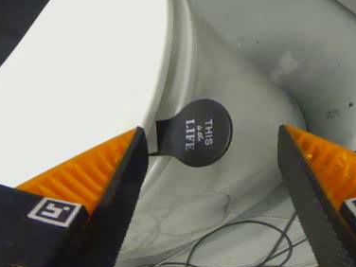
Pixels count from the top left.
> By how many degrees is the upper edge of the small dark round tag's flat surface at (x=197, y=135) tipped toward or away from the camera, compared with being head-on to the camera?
Away from the camera by 13°.
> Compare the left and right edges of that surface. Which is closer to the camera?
The right edge.
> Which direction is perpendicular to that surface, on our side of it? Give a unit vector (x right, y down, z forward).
[-0.72, -0.19, -0.67]
